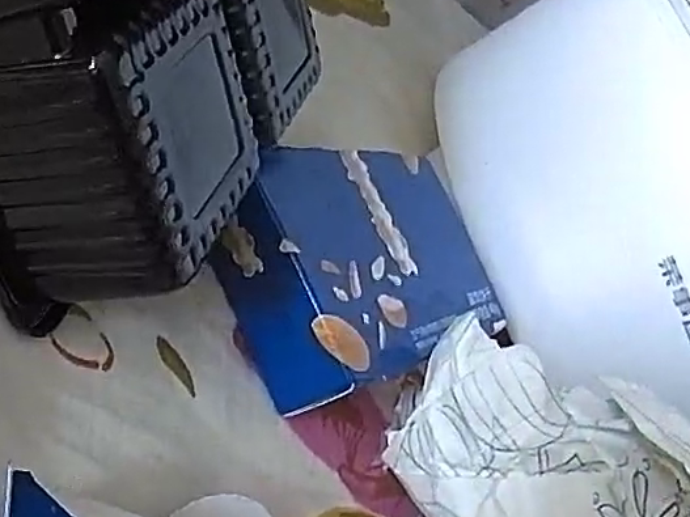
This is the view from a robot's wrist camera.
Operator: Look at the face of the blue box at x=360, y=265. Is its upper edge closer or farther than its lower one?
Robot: farther
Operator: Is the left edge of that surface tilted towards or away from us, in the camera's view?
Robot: towards us
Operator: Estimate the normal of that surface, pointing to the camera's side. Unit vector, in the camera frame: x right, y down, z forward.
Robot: [0.73, -0.43, -0.53]
